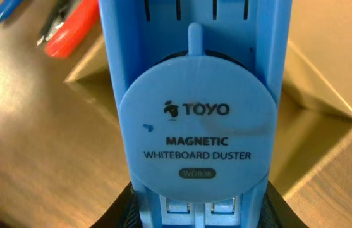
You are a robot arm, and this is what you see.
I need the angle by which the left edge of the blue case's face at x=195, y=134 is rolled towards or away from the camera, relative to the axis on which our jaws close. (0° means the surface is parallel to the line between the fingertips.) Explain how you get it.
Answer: Normal (right, down, forward): x=-0.14, y=0.32, z=-0.94
Line between the fingertips: x=0.99, y=0.01, z=-0.12
Result: 1° away from the camera.
